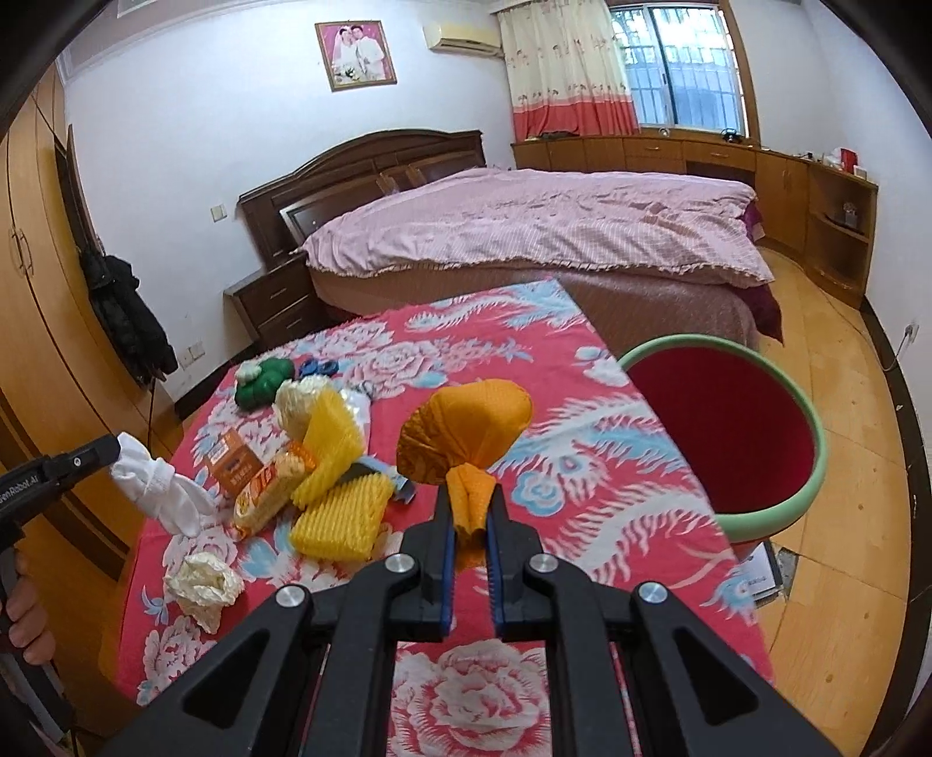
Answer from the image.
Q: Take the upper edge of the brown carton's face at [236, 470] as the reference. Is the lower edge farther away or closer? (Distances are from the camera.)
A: Farther away.
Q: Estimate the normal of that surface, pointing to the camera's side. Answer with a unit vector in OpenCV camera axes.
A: [0.74, 0.18, -0.64]
